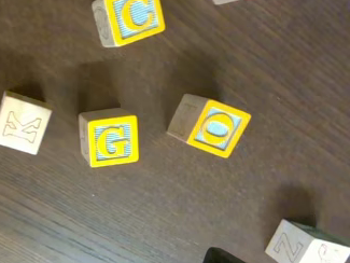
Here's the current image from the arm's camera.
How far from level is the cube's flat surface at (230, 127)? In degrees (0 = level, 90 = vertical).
2°
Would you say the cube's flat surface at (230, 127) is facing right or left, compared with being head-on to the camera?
right
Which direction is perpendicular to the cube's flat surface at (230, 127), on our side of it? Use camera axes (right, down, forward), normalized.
(0.40, 0.22, -0.89)
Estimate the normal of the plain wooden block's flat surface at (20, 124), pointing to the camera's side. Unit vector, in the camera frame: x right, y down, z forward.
(0.43, 0.21, -0.88)
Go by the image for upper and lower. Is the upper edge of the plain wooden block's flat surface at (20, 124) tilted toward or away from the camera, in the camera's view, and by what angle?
11° toward the camera
